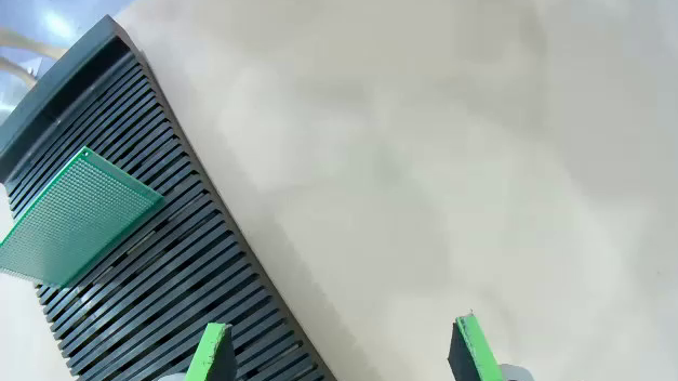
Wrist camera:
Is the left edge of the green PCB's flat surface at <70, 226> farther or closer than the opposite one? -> Closer.
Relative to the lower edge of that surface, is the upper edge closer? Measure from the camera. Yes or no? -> Yes.
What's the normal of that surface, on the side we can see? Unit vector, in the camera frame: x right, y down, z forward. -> [0.52, 0.74, -0.43]
